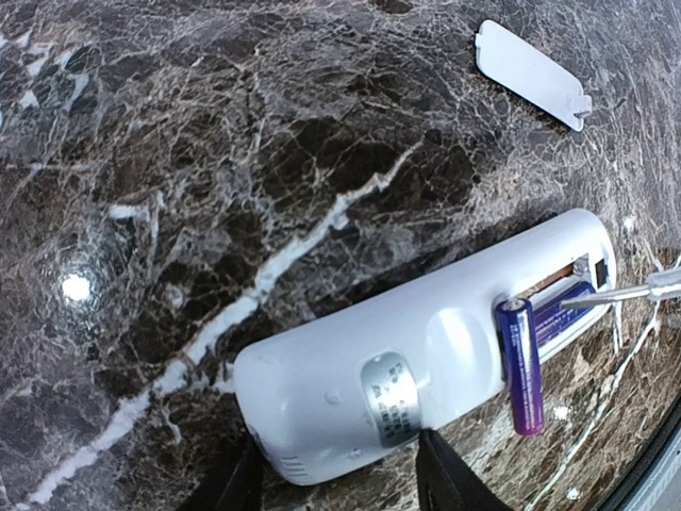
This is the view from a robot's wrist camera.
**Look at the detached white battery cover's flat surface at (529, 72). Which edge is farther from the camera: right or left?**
right

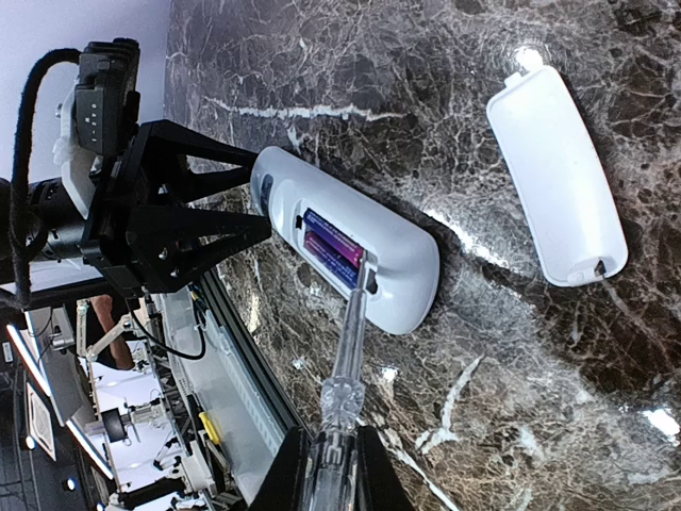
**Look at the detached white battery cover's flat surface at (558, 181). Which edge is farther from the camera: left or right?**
left

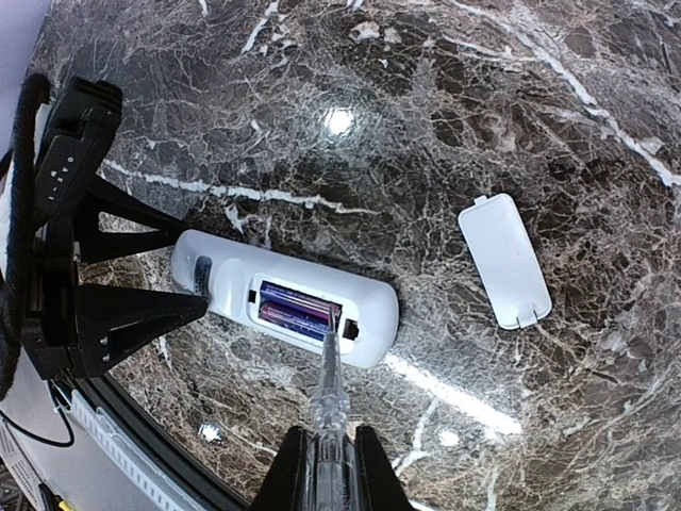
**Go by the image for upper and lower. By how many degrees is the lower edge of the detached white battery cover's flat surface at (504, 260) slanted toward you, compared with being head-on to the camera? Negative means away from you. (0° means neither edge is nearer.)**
-6

